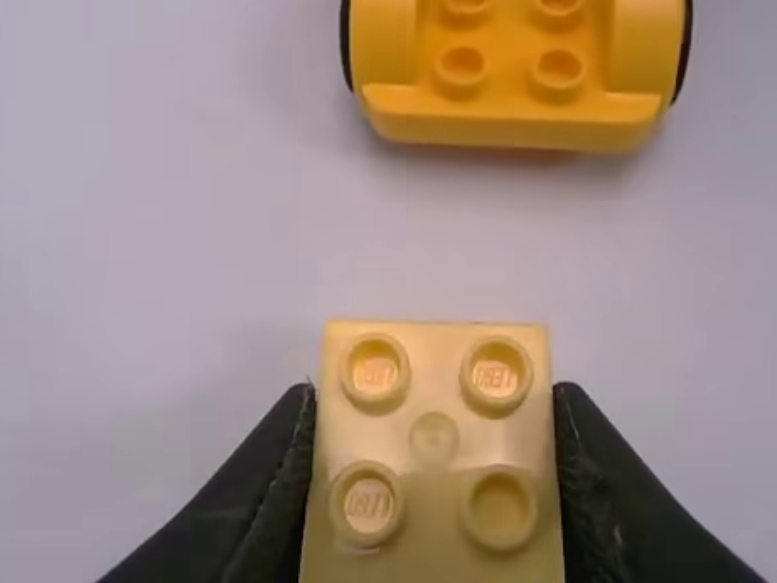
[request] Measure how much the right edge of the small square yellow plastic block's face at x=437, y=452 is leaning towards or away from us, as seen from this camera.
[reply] Towards by 2 degrees
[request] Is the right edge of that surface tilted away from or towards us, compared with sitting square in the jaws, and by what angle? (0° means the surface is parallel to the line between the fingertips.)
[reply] Towards by 3 degrees
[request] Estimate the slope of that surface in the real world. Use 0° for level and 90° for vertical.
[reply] 7 degrees
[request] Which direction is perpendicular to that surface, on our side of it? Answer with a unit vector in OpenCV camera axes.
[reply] x=-0.10, y=-0.23, z=-0.97
